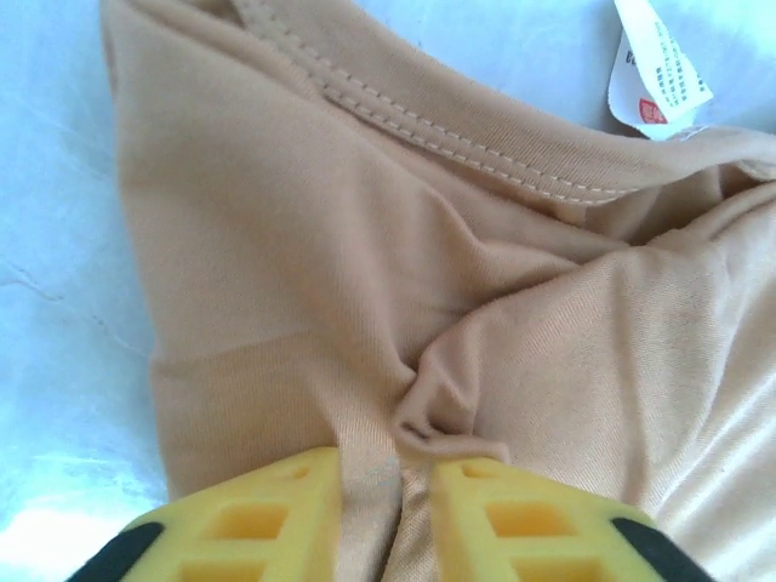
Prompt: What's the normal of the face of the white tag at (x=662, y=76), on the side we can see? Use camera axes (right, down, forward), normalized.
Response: [0.34, 0.28, -0.90]

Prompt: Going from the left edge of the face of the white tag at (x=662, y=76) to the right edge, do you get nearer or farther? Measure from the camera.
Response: farther

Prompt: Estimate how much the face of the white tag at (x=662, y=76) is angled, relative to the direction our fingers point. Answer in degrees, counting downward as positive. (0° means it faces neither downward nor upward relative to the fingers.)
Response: -8

